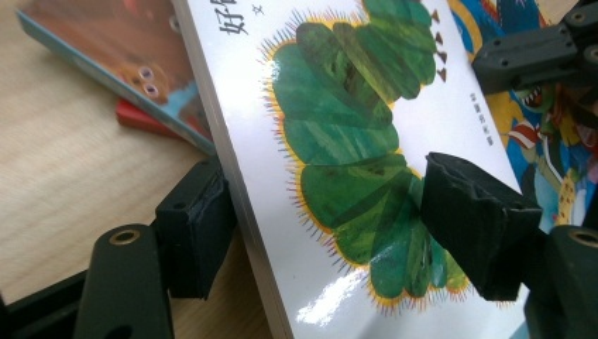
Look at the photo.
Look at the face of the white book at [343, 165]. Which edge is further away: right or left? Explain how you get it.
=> Normal (right, down, forward): x=0.44, y=-0.19, z=-0.88
Result: Right
